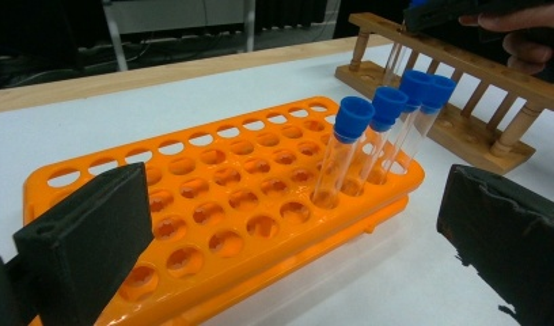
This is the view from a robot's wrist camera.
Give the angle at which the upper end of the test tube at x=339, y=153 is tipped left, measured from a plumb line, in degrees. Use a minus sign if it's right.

-2

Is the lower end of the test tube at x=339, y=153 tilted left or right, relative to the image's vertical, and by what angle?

20° left

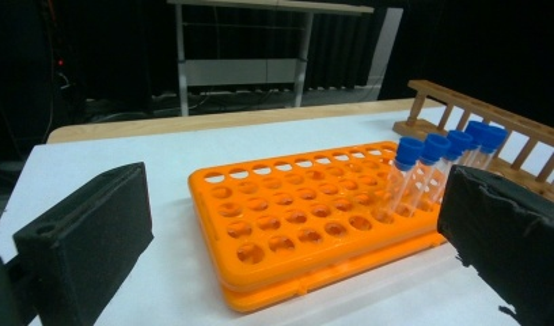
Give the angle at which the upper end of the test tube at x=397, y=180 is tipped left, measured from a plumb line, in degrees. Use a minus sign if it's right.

0

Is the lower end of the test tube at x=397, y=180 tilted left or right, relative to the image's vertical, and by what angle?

21° left

